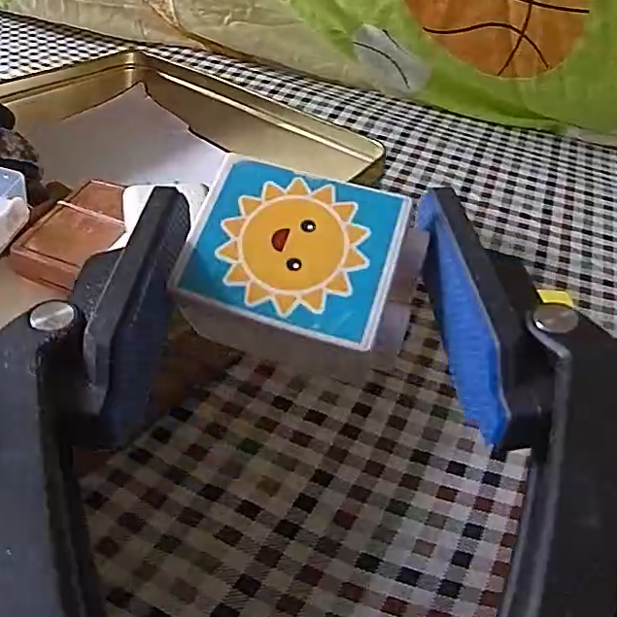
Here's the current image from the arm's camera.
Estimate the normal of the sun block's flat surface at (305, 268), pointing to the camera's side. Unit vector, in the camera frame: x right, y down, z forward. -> (-0.04, -0.32, -0.95)
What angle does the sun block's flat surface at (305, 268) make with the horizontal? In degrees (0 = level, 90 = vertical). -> 29°.
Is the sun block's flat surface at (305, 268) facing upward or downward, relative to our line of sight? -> Up.
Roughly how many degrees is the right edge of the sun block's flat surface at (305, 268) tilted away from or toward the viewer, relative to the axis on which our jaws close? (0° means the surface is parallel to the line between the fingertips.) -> 3° toward.
